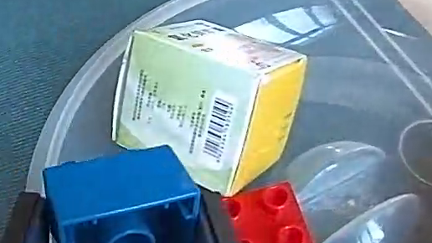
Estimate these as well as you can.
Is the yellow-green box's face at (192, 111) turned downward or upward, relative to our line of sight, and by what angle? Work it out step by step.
Normal (right, down, forward): x=-0.46, y=0.19, z=-0.87
Result: 11° down
